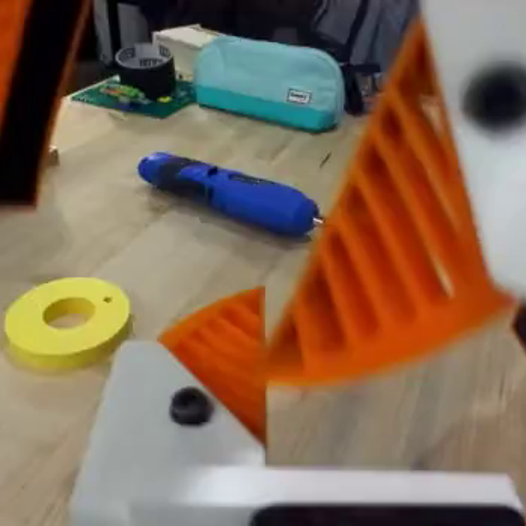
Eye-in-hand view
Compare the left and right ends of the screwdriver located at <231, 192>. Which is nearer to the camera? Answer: the right end
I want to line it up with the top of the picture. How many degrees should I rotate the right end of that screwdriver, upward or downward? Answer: turn it 19° upward
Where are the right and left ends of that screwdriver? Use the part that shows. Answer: <319, 223> and <140, 161>
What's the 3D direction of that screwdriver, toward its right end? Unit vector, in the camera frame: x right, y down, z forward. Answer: x=0.83, y=0.33, z=-0.44
